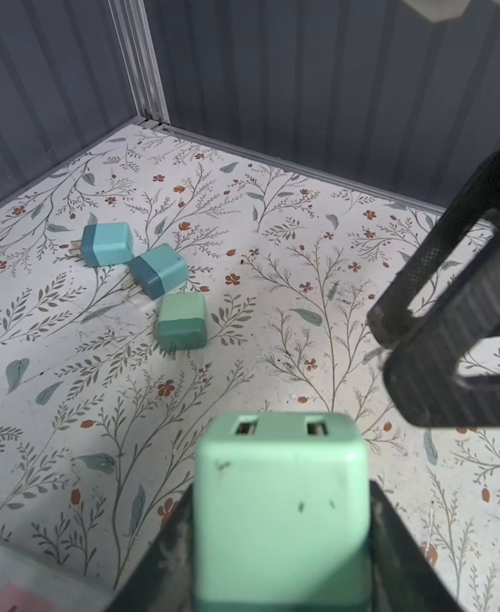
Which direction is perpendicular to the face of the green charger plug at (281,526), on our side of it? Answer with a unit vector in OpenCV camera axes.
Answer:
(-0.10, -0.10, -0.99)
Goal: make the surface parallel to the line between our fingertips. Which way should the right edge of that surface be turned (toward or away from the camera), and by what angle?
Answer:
turn it 1° away from the camera
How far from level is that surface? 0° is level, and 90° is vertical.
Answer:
33°
